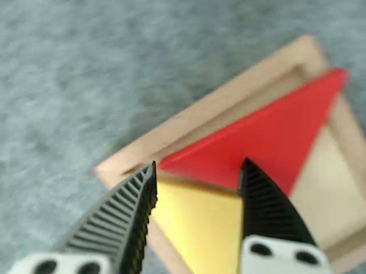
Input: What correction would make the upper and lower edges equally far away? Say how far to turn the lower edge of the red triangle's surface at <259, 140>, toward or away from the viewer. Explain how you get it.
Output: Normal (right, down, forward): x=-0.02, y=0.30, z=-0.95
Result: Turn it 19° toward the viewer.
